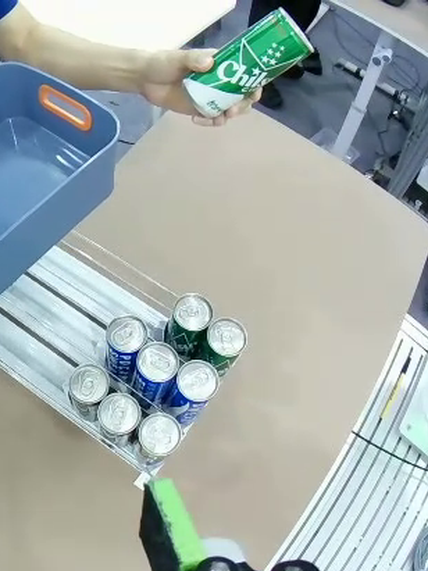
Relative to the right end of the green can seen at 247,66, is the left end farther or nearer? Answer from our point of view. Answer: farther
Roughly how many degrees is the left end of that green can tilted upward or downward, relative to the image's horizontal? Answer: 37 degrees down
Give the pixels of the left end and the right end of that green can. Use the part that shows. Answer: 195,106 and 299,27
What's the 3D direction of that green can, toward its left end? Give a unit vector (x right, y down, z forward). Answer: [-0.72, 0.29, 0.63]
